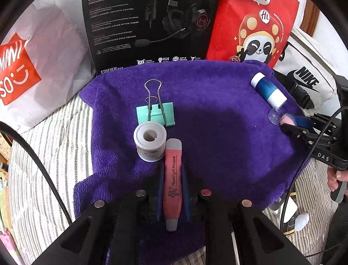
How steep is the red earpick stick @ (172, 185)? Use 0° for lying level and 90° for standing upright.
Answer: 3 deg
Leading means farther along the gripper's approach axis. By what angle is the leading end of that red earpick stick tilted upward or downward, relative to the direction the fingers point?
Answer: 41 deg up
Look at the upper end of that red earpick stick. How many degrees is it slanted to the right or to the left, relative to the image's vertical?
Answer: 2 deg right
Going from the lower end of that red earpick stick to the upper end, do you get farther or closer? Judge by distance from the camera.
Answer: farther
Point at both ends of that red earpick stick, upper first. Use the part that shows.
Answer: (173, 138) and (171, 231)
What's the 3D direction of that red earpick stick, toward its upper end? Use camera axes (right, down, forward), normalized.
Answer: [0.02, -0.83, 0.56]
